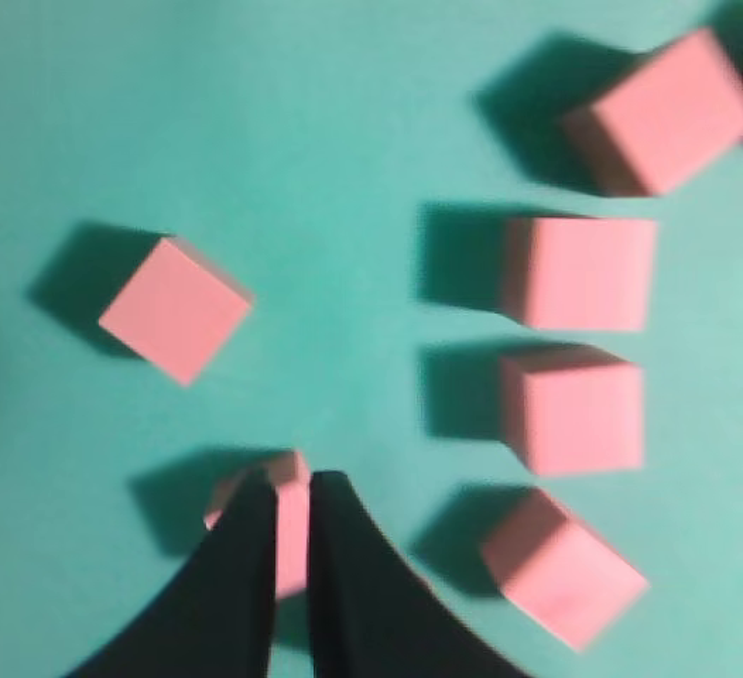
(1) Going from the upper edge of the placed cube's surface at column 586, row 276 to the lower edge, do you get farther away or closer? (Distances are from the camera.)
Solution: Farther away.
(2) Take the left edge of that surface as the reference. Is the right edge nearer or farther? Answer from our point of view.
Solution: Farther.
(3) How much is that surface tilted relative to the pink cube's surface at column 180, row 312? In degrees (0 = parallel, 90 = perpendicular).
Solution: 5°.
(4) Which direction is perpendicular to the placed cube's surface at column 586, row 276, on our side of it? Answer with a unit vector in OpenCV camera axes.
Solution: [0.09, 0.23, -0.97]
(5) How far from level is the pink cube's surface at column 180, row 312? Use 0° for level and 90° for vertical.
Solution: 3°.
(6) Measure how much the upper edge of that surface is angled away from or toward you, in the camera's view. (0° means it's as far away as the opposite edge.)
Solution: Toward by 7°.
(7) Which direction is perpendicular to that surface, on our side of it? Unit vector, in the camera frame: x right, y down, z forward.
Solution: [0.13, 0.16, -0.98]
